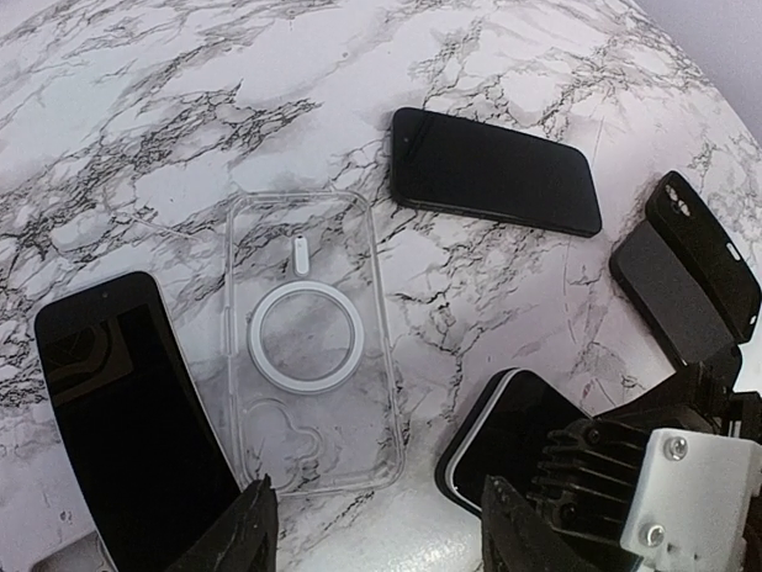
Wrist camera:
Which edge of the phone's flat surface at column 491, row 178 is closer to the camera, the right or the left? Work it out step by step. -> Normal (right, down, forward): [0.20, -0.30, -0.93]
Result: Left.
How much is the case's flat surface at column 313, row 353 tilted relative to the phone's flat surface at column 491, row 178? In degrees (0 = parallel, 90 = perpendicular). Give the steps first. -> Normal (right, down, forward): [0.19, -0.33, -0.93]
Other normal: [0.20, -0.30, -0.93]
Result: 2°.
